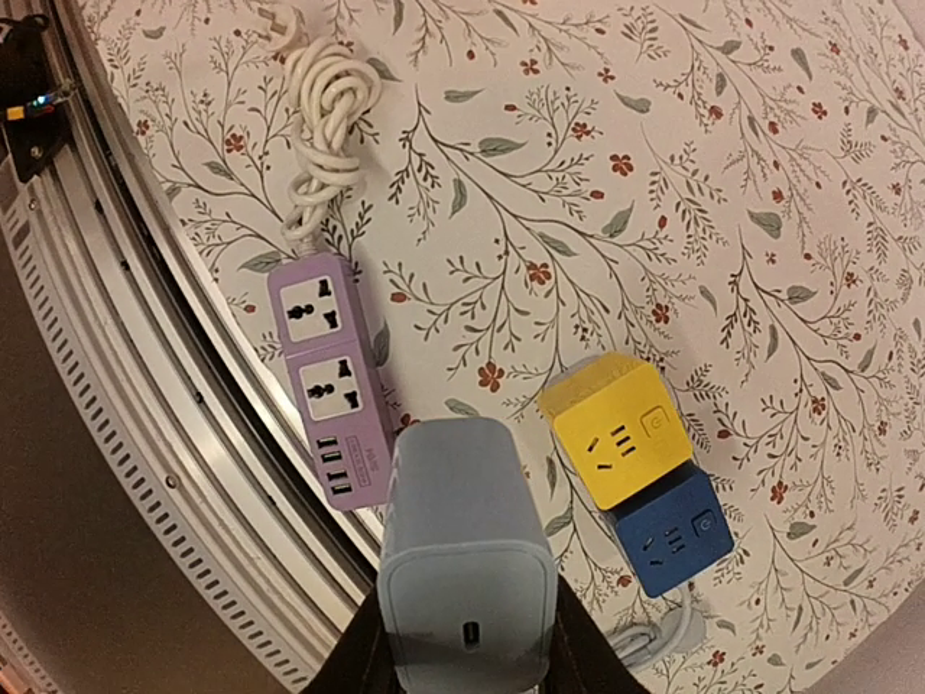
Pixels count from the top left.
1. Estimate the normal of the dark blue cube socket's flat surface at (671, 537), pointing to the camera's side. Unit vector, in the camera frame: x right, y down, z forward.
(-0.02, 0.05, -1.00)
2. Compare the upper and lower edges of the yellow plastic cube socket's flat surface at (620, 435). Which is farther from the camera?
Lower.
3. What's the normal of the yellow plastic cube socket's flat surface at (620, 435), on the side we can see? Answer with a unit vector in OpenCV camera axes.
(-0.01, 0.08, -1.00)
